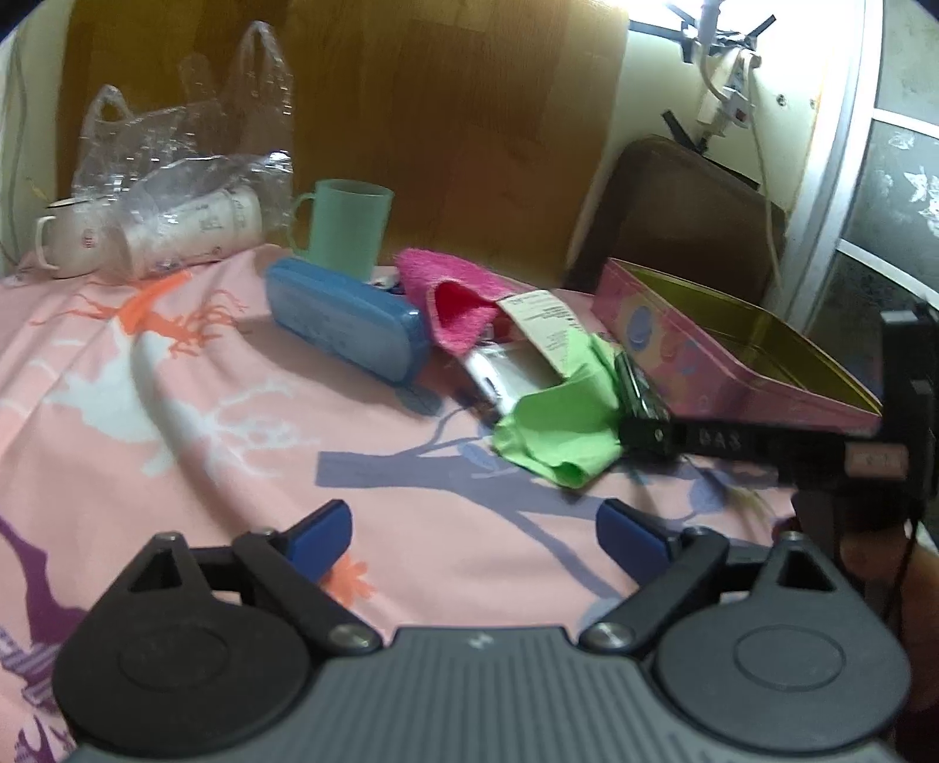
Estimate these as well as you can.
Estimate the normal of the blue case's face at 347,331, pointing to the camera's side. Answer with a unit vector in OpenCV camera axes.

x=-0.48, y=0.59, z=-0.65

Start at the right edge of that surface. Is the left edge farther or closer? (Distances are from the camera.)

farther

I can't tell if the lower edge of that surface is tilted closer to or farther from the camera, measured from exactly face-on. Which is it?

farther from the camera

